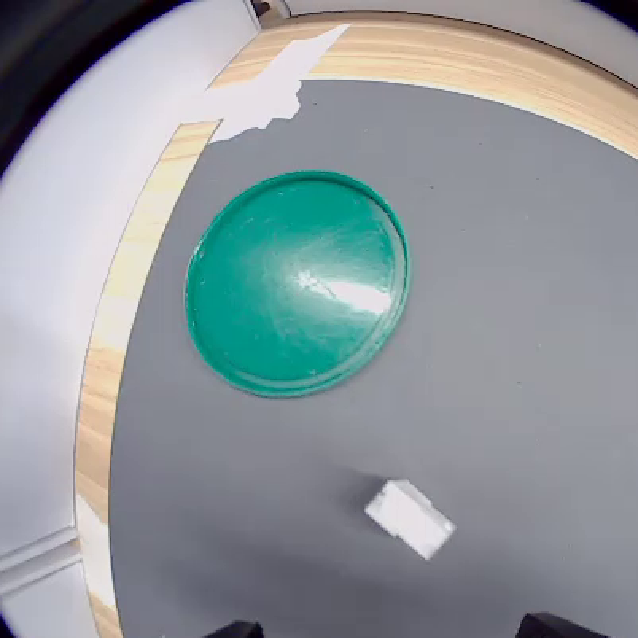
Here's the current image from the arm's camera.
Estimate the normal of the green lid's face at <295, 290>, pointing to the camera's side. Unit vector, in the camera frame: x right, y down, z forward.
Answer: x=-0.23, y=-0.19, z=-0.95
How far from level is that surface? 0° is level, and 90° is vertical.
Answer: 0°
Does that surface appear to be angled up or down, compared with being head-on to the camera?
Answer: up
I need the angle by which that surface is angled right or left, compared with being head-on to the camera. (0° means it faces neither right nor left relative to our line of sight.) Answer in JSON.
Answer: {"direction": "left", "degrees": 17}
